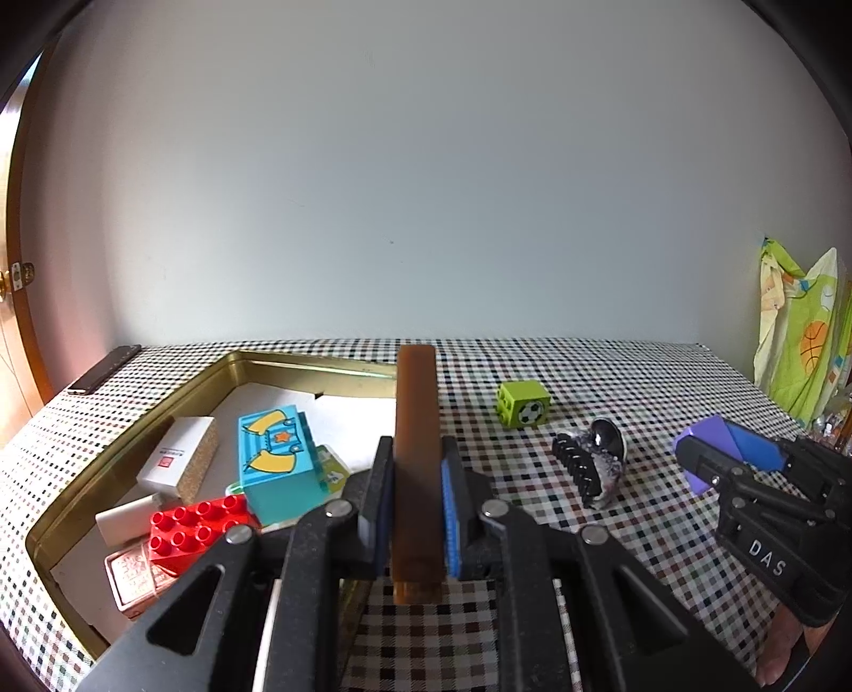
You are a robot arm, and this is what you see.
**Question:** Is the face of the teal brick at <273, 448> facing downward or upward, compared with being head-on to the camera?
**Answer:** up

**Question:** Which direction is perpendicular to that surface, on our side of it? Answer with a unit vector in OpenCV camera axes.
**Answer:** x=0.02, y=-0.93, z=-0.37

